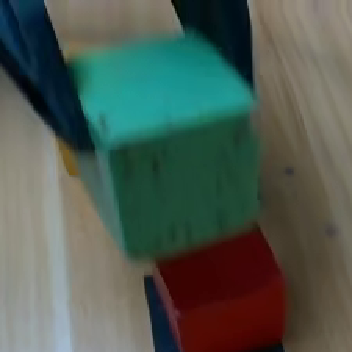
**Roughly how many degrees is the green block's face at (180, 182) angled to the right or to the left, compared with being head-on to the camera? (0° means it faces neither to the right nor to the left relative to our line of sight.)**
right by 21 deg

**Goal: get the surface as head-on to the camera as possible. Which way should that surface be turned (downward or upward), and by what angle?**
turn it up by 32 deg

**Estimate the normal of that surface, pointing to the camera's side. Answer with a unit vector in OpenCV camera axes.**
x=0.31, y=0.49, z=-0.81

